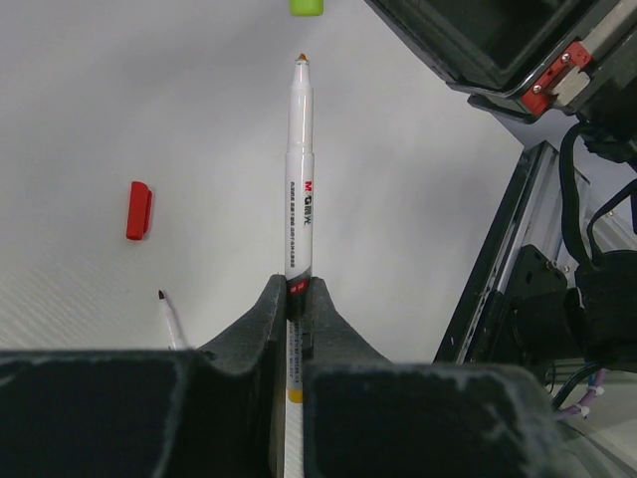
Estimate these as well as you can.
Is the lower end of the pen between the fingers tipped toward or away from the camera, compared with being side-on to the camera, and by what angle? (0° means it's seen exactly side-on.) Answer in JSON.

{"direction": "away", "degrees": 7}

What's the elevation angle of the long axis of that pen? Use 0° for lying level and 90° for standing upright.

27 deg

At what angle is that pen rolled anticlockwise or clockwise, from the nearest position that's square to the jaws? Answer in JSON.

{"direction": "clockwise", "degrees": 3}

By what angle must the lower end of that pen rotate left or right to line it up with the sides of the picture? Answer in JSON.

{"turn": "right", "degrees": 2}

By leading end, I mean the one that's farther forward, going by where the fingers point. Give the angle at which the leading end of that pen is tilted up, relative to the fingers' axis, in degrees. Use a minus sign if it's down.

48

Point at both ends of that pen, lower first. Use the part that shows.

(292,402) and (304,54)

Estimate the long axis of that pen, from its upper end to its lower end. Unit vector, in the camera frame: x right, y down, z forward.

[-0.04, 0.99, 0.13]

